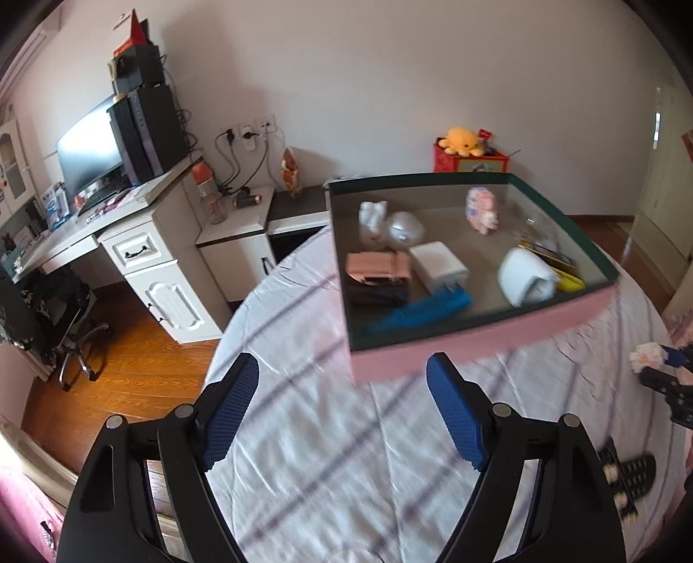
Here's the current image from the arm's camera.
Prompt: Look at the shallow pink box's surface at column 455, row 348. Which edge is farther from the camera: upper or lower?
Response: Lower

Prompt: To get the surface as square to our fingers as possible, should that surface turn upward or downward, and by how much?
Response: Turn it up by 26 deg

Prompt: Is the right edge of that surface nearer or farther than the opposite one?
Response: Farther

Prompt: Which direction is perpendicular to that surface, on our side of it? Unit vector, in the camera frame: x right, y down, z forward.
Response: [0.11, 0.65, -0.75]

